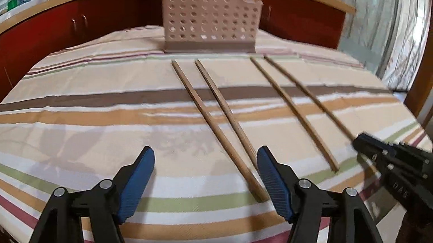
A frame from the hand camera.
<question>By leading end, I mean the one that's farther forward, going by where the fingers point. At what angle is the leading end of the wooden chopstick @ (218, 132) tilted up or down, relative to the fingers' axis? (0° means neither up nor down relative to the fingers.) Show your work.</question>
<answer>Ends: upper (171, 60); lower (265, 202)
Axis, lower to upper (right, down, forward): x=-0.45, y=-0.66, z=0.60
Fingers: x=-0.07, y=-0.35, z=0.93
Result: 26 degrees up</answer>
